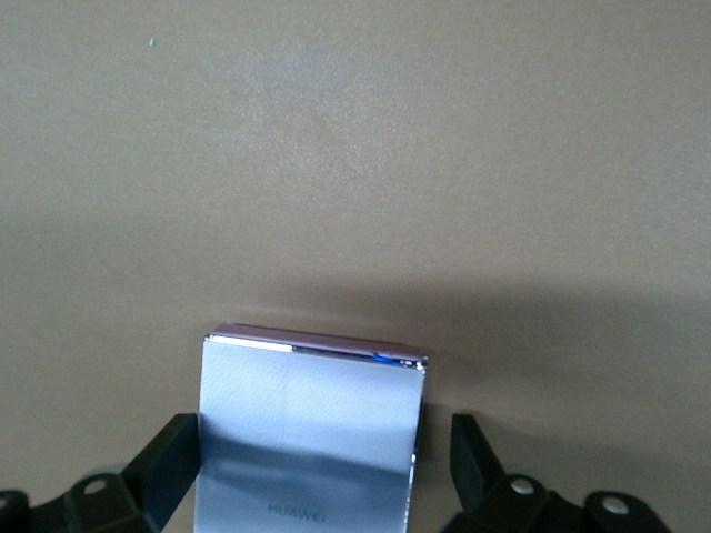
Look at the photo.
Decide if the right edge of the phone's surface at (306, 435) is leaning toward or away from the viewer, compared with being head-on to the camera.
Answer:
Toward the viewer
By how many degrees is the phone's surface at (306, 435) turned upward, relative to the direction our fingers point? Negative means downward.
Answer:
3
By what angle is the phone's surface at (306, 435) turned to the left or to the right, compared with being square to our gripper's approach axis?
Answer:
6 degrees to the left
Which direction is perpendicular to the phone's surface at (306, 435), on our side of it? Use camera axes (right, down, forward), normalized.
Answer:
(-0.10, 0.06, -0.99)
